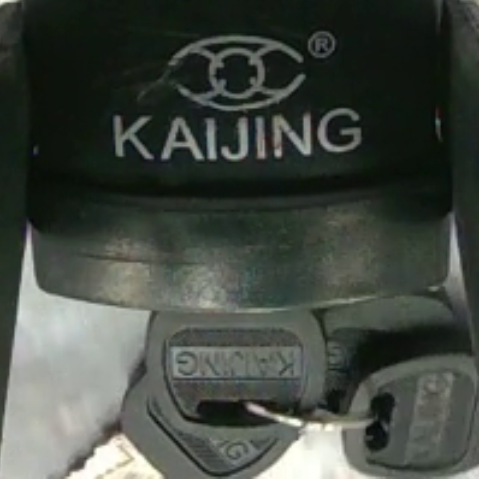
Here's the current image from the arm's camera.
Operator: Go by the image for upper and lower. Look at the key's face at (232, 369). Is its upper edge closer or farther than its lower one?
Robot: Closer
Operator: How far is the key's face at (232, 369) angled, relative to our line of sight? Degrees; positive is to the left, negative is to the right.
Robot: 3
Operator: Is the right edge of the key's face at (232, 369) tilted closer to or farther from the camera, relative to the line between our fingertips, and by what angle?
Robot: Closer to the camera by 1 degree
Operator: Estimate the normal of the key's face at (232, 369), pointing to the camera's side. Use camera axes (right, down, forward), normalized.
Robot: [-0.04, 0.60, -0.80]
